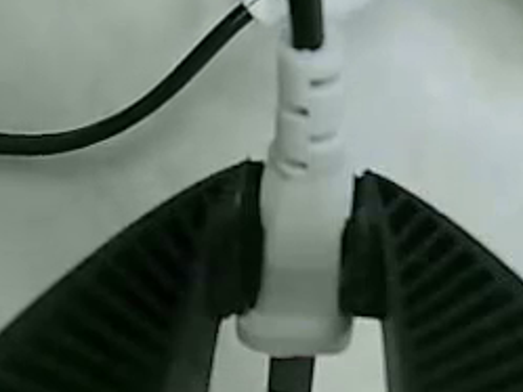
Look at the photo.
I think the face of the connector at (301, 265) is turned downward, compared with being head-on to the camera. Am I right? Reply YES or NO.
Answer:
YES
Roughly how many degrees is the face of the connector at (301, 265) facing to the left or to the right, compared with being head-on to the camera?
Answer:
to the left by 2 degrees
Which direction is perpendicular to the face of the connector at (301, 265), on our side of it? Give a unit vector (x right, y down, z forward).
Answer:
(-0.07, 0.36, -0.93)
